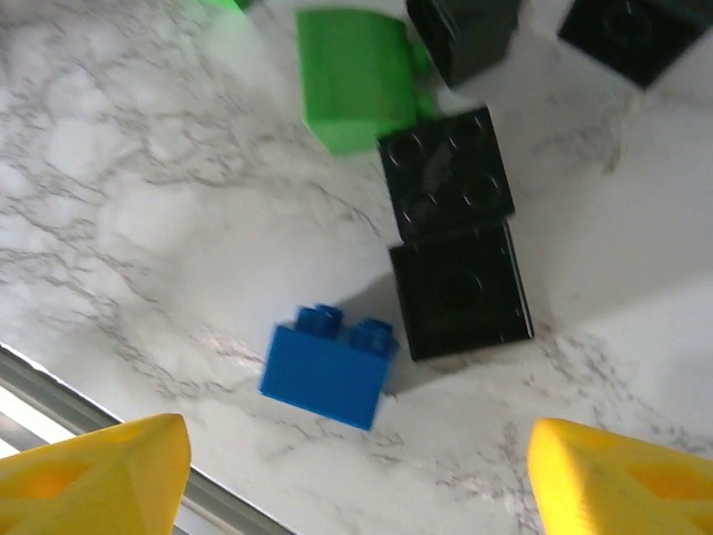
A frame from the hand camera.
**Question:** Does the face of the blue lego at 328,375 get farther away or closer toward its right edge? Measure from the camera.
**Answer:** closer

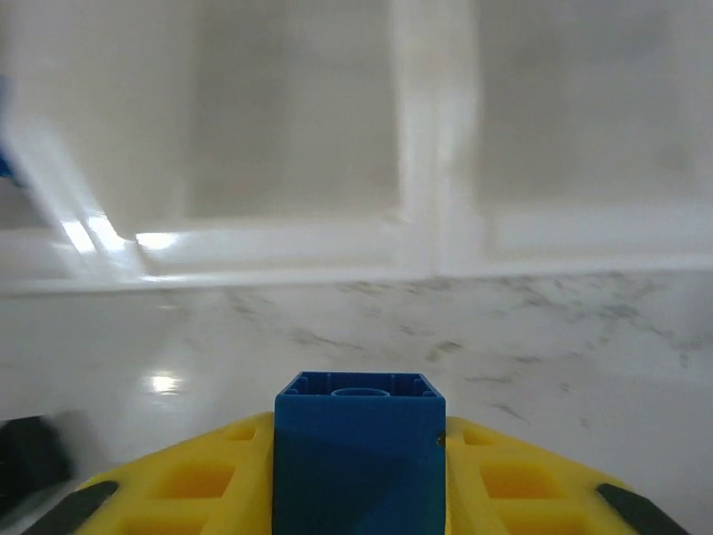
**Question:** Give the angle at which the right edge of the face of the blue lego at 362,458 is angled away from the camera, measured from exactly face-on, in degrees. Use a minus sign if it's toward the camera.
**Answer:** 0

